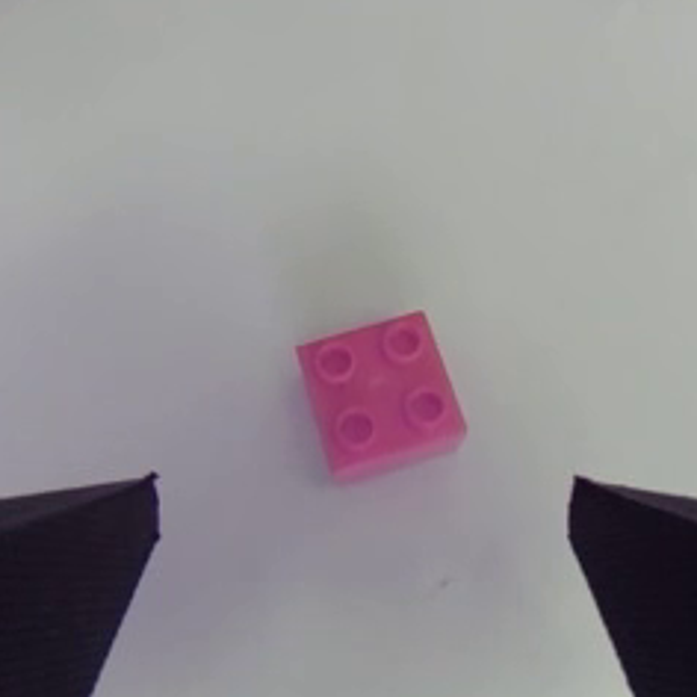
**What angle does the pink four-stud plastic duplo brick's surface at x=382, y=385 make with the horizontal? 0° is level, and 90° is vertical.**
6 degrees.

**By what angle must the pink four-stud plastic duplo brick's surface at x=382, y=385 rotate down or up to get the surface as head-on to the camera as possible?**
Turn it 12 degrees down.

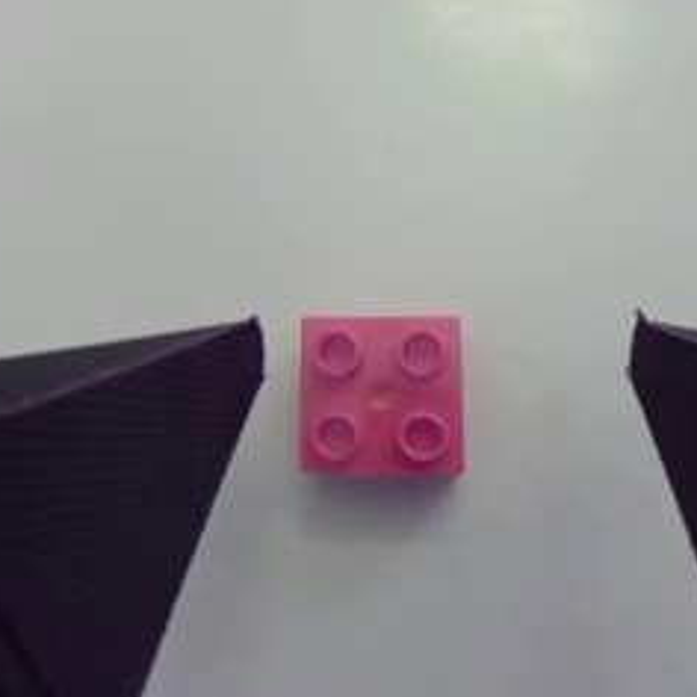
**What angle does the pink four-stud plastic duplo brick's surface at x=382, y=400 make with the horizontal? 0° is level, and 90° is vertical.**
4 degrees.

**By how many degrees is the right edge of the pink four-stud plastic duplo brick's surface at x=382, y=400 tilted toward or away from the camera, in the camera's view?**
3 degrees toward.

